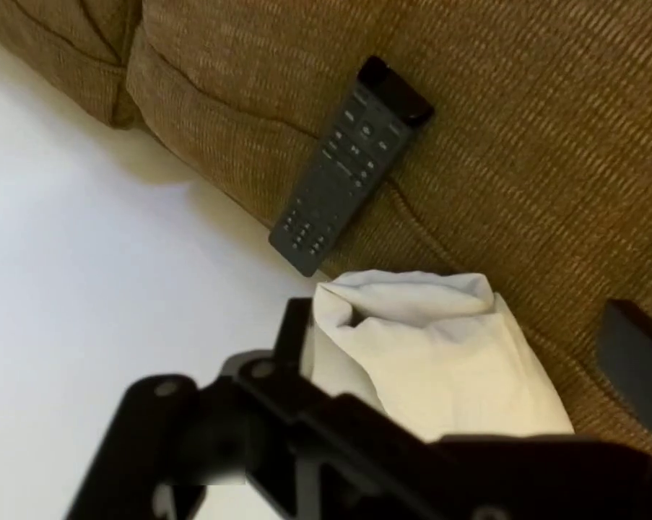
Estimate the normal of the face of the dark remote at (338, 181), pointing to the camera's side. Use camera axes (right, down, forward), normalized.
[-0.61, 0.52, -0.60]

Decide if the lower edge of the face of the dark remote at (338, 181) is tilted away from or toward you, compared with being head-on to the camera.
away

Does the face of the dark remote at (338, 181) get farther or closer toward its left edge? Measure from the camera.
farther

